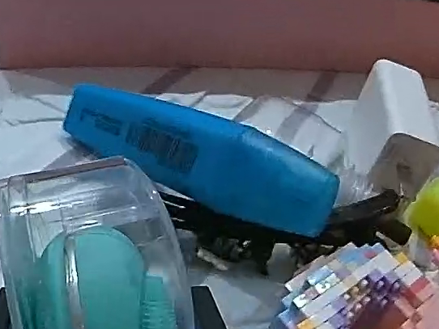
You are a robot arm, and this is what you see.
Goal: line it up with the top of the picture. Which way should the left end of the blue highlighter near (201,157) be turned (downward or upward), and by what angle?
turn it down by 22°
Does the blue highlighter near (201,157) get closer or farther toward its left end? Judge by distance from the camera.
farther
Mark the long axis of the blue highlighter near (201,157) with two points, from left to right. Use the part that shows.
(68,106) and (332,210)
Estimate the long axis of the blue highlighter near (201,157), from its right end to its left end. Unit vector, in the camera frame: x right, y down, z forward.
[-0.83, -0.33, 0.44]
